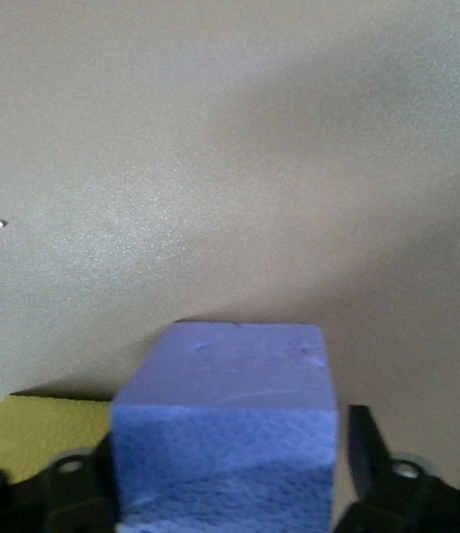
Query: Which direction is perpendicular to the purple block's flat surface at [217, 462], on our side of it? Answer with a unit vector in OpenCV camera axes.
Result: [-0.14, 0.22, -0.97]
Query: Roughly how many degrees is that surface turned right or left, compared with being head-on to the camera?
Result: Left by 11 degrees.
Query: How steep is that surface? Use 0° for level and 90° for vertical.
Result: 0 degrees.
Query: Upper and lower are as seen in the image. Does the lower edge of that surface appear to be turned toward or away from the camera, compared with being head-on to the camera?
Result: Away.
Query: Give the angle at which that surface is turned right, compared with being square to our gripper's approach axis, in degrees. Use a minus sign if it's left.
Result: -2
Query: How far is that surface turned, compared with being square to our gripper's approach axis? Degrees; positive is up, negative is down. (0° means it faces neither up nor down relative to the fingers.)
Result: -8
